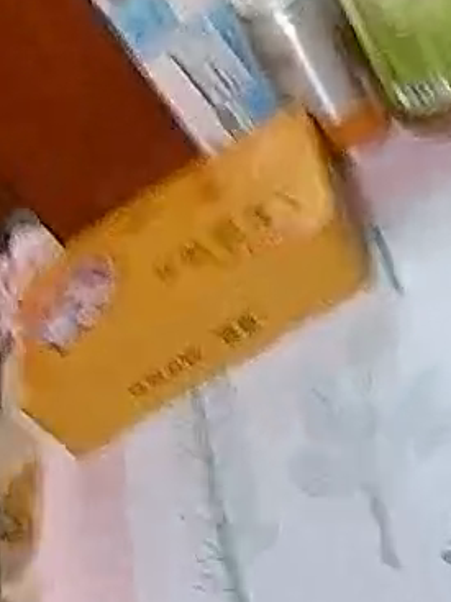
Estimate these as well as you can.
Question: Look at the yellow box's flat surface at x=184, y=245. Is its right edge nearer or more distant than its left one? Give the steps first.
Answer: Normal (right, down, forward): [-0.51, -0.61, -0.61]
Result: Nearer

